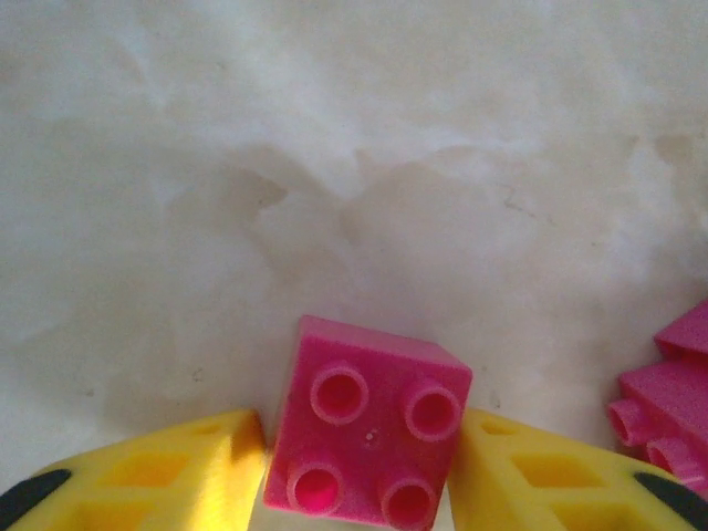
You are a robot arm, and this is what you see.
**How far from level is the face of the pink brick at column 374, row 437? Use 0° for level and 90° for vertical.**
5°

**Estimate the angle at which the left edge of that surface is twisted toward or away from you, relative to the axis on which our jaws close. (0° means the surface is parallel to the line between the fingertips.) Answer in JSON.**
{"direction": "toward", "degrees": 2}

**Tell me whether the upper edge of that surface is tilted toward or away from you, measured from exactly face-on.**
toward

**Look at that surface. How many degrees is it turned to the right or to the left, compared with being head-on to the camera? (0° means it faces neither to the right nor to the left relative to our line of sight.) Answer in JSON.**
{"direction": "right", "degrees": 6}

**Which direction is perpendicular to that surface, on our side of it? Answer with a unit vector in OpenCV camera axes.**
(0.05, 0.09, -0.99)

